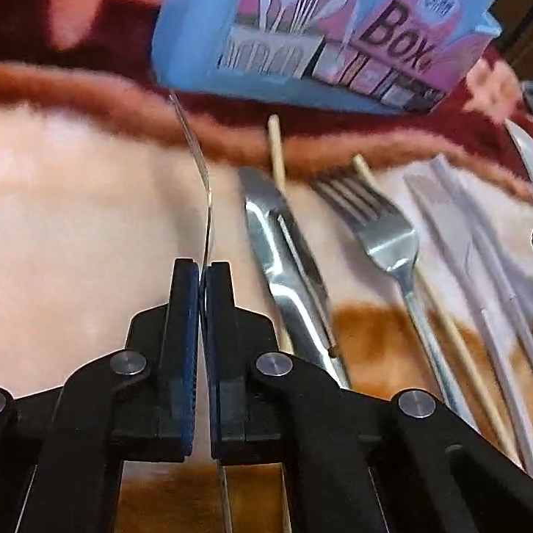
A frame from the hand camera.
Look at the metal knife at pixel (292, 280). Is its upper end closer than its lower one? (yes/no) No.
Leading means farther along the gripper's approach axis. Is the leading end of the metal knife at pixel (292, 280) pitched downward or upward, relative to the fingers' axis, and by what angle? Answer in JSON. {"direction": "up", "degrees": 39}
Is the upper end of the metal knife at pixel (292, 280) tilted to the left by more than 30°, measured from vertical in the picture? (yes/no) No.
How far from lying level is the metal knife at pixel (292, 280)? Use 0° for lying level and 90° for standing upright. 2°.
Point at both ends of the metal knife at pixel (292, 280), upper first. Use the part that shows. (247, 165) and (334, 393)
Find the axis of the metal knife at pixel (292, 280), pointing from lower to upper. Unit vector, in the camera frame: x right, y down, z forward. (-0.33, -0.89, 0.32)
